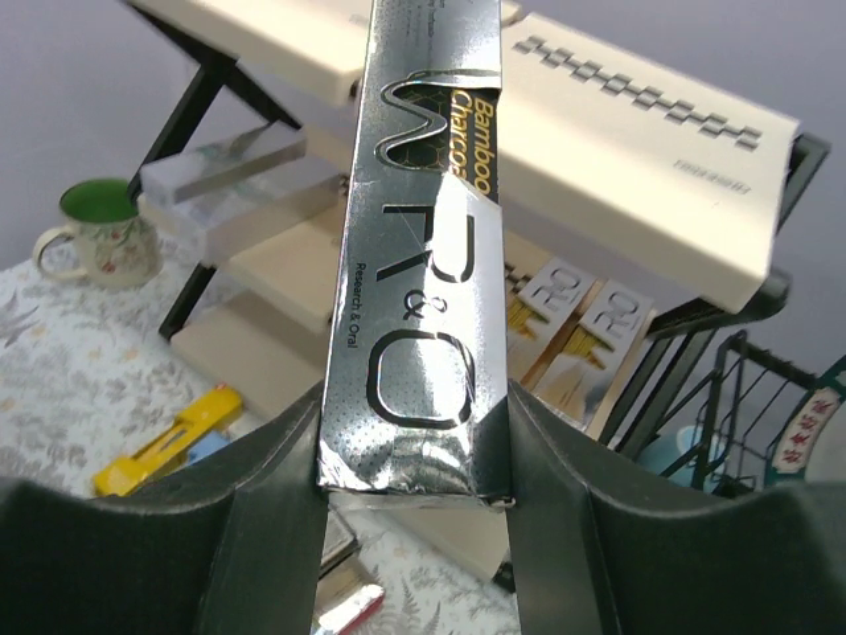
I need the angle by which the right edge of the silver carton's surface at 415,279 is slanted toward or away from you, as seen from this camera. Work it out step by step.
Normal (right, down, forward): [0.10, -0.43, -0.90]
Result: Away by 6 deg
